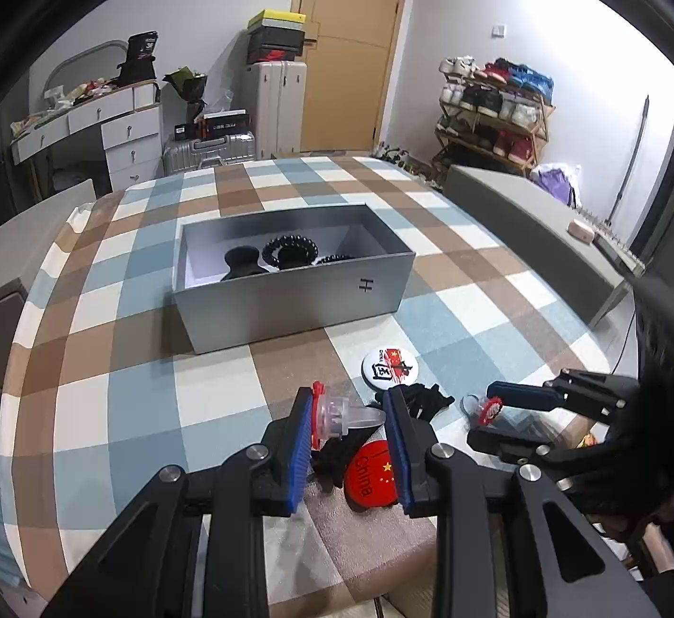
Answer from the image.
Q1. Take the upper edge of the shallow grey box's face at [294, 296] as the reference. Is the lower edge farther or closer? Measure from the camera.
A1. farther

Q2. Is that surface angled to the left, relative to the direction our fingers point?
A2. no

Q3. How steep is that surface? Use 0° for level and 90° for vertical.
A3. 90°

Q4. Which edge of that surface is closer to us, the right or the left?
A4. the left edge

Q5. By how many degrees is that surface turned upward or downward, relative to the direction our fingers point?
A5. downward by 34°

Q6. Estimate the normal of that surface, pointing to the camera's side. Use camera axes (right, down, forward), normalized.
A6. x=0.36, y=0.67, z=-0.65

